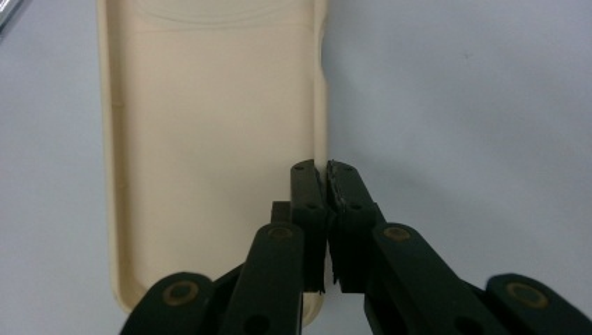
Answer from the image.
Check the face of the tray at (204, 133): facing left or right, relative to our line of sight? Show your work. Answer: Normal (right, down, forward): [-0.08, 0.08, -0.99]
Result: left
